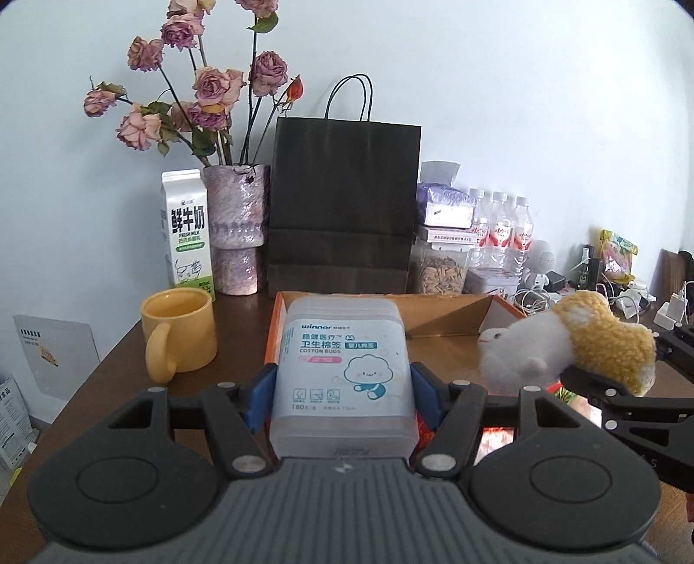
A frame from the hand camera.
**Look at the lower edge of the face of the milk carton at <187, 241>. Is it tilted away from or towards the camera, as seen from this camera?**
Away from the camera

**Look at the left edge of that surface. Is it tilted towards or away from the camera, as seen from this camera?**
Towards the camera

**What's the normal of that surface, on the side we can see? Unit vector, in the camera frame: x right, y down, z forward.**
(0.66, 0.27, -0.70)

